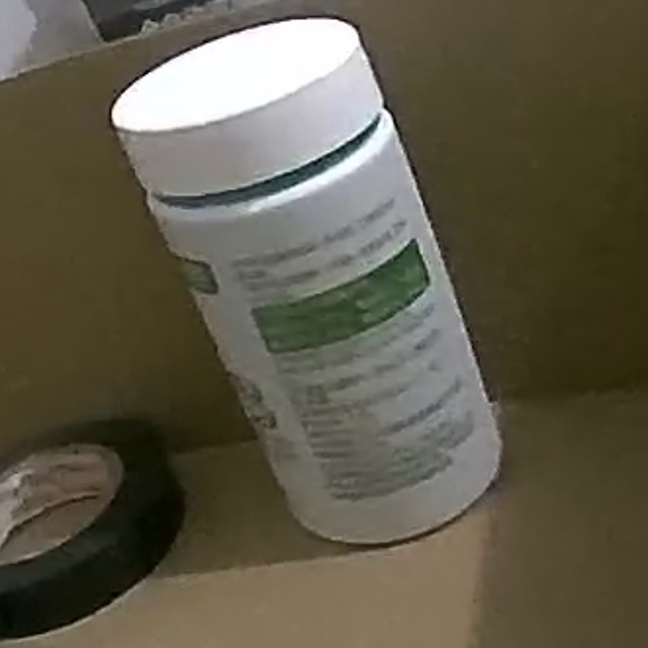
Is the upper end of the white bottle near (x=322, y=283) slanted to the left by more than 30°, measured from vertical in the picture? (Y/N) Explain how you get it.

Ends: upper (x=222, y=36); lower (x=413, y=535)
Result: N

